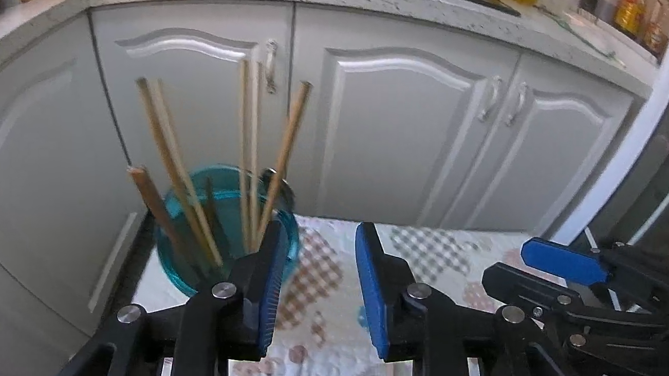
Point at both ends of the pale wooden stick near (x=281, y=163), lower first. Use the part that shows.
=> (x=258, y=244) and (x=307, y=81)
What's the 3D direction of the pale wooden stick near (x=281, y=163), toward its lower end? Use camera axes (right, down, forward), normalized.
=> [-0.33, 0.79, 0.52]
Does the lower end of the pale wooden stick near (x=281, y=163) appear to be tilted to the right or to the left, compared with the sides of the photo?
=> Left.
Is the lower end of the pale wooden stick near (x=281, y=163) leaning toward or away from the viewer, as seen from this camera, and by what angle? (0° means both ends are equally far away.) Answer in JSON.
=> {"direction": "away", "degrees": 33}
